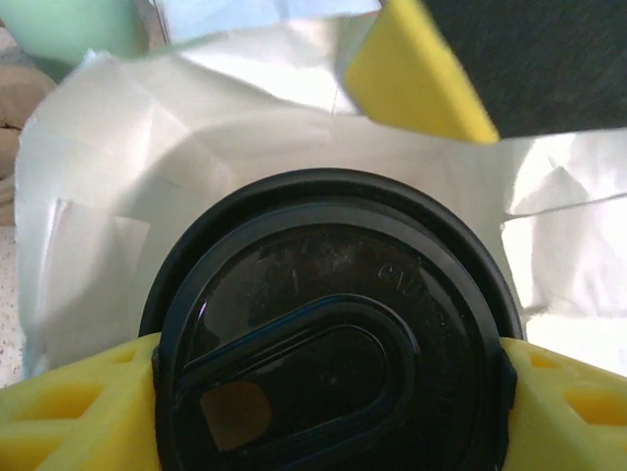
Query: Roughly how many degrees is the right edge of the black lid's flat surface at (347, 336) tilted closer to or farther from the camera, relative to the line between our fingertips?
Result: Farther from the camera by 3°.
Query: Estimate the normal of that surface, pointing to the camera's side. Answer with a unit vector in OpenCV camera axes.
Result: x=0.00, y=-0.04, z=-1.00
